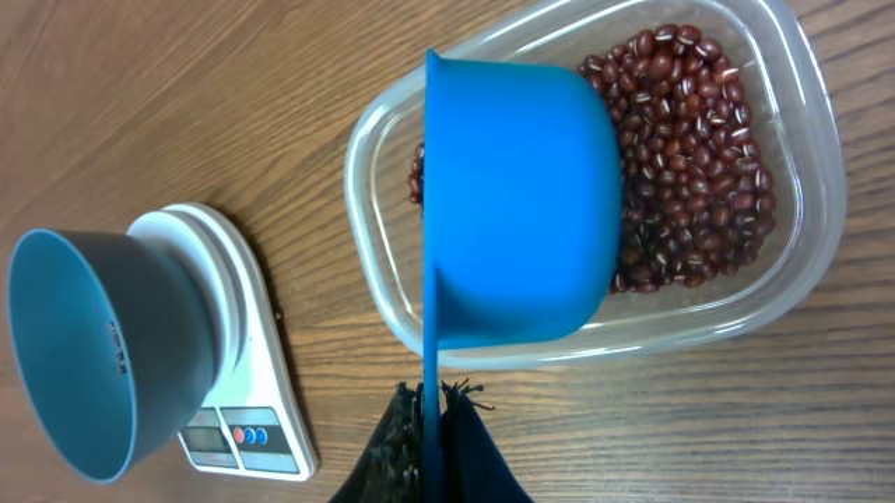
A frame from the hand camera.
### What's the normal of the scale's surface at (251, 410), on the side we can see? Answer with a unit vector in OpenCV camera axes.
x=-0.46, y=0.23, z=-0.86

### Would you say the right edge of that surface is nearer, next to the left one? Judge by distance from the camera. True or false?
True.

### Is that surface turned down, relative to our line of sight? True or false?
True.

